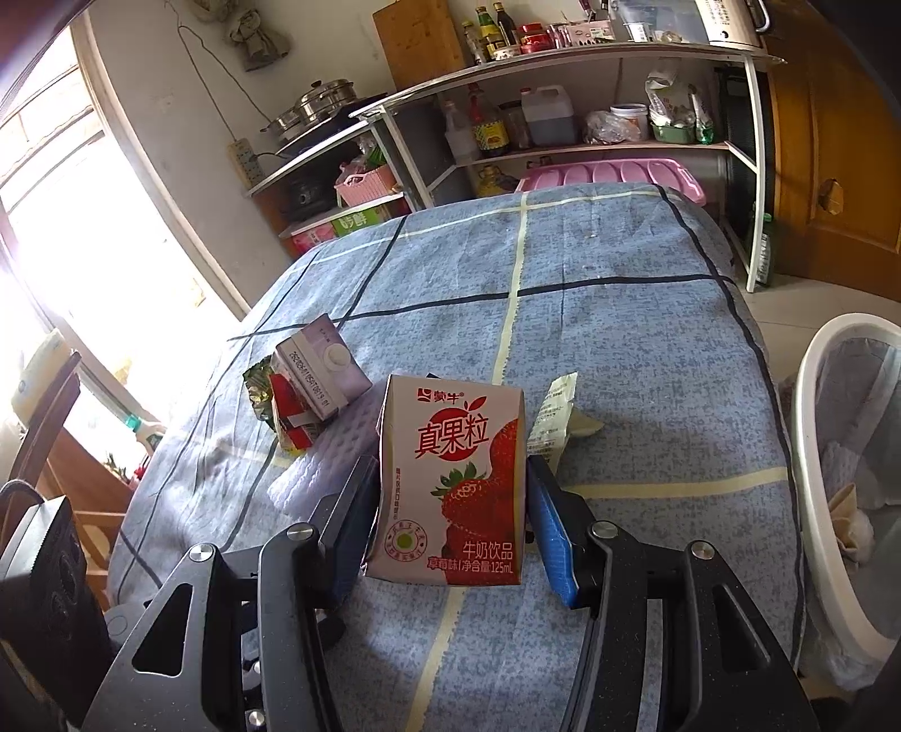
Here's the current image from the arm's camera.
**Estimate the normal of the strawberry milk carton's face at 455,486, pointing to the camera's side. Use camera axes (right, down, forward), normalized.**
x=0.13, y=-0.49, z=-0.86

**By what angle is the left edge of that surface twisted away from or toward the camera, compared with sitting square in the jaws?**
toward the camera by 7°

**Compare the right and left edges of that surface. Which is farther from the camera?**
the right edge

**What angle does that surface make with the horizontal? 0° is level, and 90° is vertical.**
31°

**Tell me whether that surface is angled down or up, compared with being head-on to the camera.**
up

